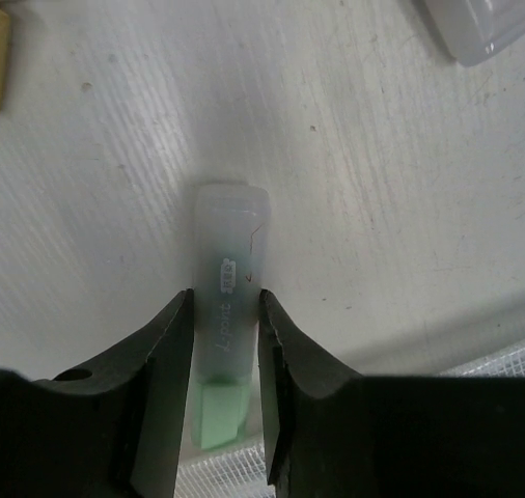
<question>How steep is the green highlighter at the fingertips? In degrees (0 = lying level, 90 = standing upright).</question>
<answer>4 deg</answer>
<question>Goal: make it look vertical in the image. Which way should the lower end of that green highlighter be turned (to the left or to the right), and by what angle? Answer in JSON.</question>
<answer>{"turn": "right", "degrees": 3}</answer>
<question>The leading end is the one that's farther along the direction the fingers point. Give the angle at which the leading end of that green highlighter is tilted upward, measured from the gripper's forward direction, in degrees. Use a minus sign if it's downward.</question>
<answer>61</answer>
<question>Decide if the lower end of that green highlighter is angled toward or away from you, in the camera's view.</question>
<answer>away</answer>
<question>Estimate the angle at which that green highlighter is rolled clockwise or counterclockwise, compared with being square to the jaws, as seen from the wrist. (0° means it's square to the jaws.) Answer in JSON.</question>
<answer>{"direction": "CW", "degrees": 3}</answer>
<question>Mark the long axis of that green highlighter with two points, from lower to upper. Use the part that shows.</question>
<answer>(219, 450) and (232, 182)</answer>
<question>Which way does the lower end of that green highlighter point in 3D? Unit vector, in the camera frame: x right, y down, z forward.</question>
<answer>x=-0.07, y=0.93, z=0.36</answer>
